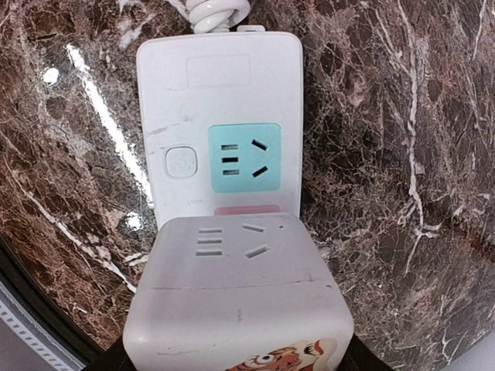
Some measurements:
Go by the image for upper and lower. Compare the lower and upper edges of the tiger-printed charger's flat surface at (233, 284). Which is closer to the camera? Lower.
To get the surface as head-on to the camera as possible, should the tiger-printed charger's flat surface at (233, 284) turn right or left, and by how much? Turn it right by 3°.
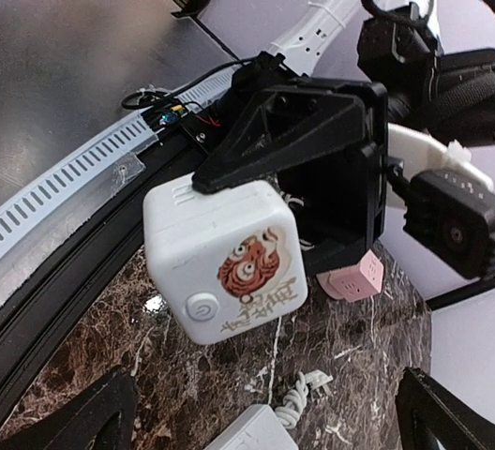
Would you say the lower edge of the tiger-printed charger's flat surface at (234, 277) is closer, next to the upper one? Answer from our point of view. No.
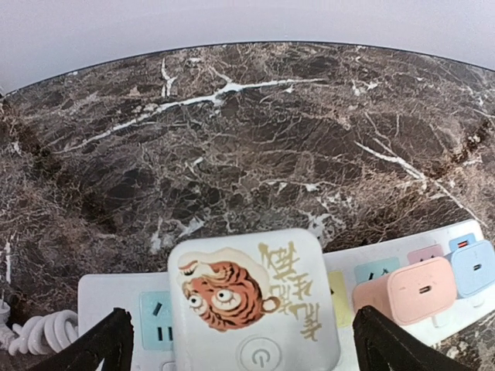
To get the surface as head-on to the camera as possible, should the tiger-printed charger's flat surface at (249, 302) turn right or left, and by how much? Turn it left by 3°.
